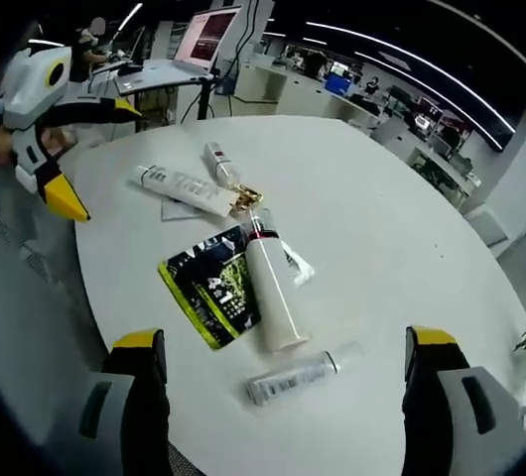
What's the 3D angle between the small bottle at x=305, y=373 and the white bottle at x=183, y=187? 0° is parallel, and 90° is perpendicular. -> 29 degrees
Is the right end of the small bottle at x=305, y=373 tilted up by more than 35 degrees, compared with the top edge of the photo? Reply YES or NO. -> NO
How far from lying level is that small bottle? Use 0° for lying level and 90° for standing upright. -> 0 degrees
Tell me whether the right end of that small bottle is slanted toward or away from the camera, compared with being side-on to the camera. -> away
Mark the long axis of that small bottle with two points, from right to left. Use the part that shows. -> x=360, y=347 and x=247, y=392
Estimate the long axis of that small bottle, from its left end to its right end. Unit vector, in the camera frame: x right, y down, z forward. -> (0.93, -0.08, 0.35)
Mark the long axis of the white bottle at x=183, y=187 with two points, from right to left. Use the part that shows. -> x=235, y=206 and x=132, y=170
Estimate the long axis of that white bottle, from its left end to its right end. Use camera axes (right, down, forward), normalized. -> (0.94, 0.34, 0.07)
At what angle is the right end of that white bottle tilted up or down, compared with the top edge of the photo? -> down by 19 degrees
